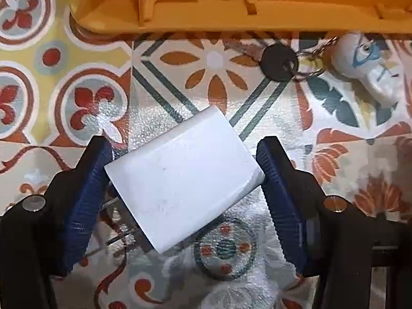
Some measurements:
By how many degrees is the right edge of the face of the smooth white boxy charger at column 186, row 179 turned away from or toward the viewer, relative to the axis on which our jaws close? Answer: away by 5°
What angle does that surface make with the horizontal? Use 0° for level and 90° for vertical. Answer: 2°
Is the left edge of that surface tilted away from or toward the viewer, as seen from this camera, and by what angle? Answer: toward by 6°
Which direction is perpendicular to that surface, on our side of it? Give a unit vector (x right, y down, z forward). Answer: [0.17, -0.15, -0.97]
